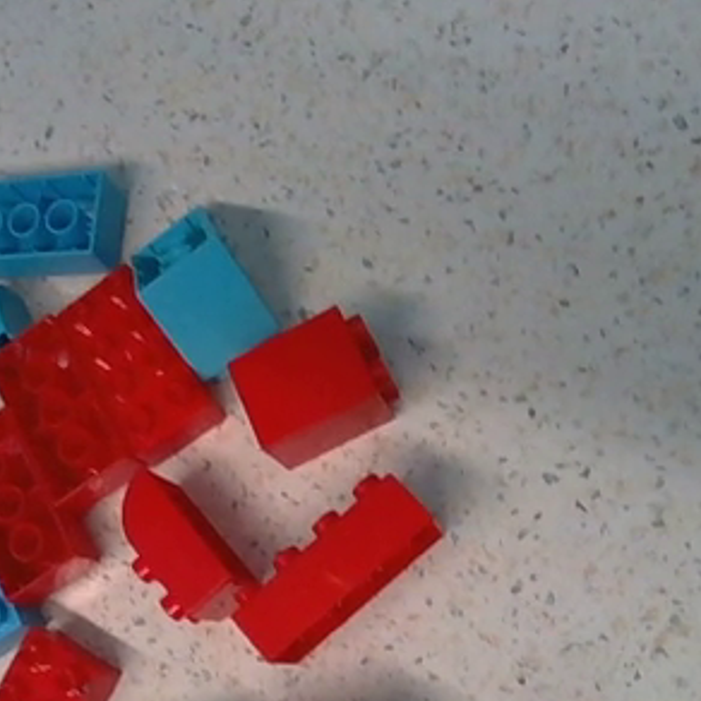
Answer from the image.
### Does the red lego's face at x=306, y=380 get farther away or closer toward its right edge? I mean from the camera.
closer

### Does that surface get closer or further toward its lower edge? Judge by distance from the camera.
closer

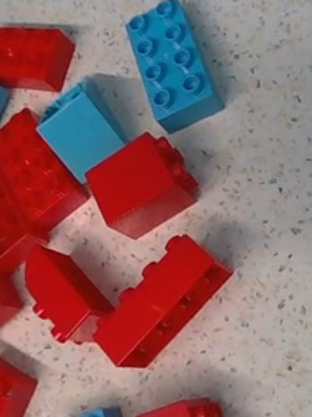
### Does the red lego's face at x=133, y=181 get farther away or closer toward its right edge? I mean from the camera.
closer

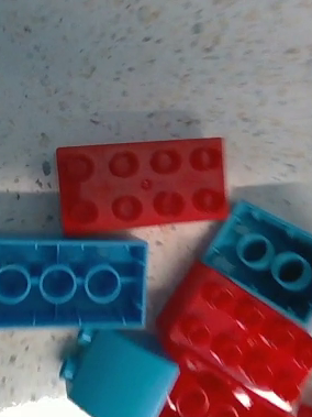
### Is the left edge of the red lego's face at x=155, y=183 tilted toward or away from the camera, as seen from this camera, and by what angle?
15° toward the camera

